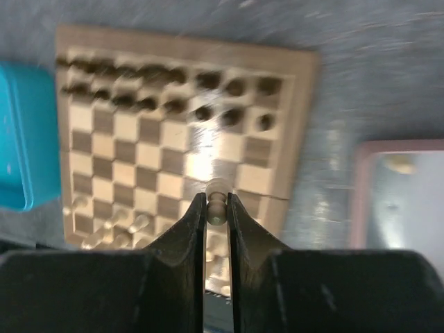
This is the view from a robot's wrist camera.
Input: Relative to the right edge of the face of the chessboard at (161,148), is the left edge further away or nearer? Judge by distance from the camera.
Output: Further away
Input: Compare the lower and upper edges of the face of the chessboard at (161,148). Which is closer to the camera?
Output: The upper edge
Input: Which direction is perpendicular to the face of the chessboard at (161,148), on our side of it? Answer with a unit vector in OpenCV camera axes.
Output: (-0.26, 0.26, -0.93)
